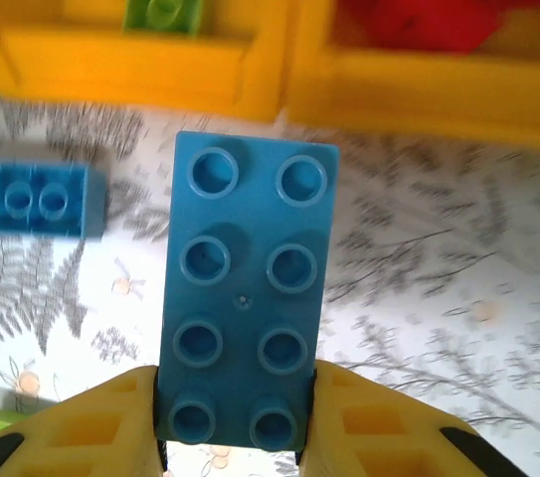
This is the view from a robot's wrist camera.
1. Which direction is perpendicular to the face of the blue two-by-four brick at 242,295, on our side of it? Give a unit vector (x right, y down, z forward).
x=0.11, y=0.14, z=-0.98
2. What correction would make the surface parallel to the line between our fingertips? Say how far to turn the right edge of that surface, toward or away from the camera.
0 degrees
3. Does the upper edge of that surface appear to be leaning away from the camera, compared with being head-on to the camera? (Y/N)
N
